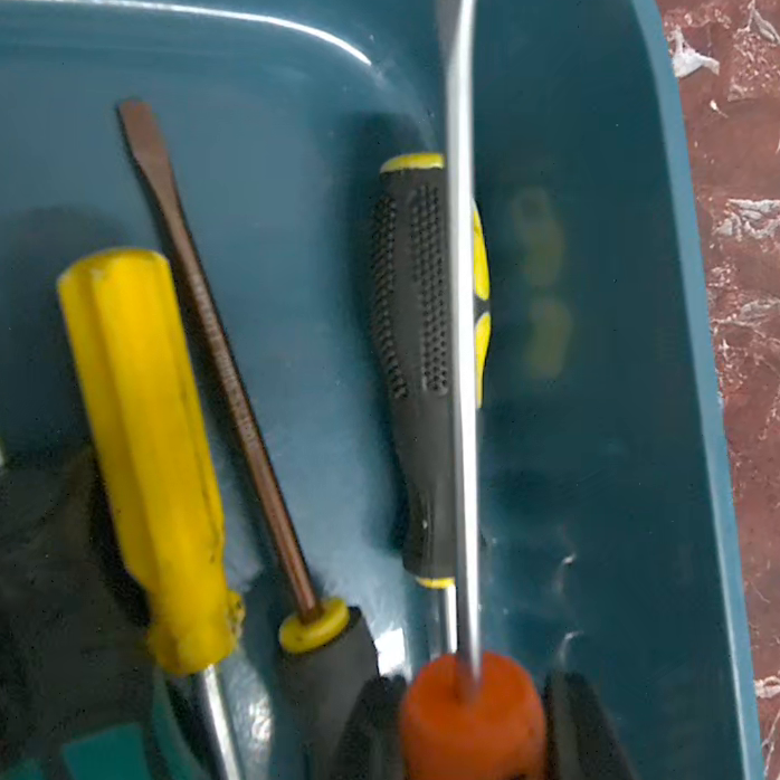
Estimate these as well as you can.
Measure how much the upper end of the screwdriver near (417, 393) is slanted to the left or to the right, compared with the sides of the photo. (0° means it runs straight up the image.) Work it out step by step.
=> Ends: upper (400, 153); lower (436, 653)
Result: to the left by 4°
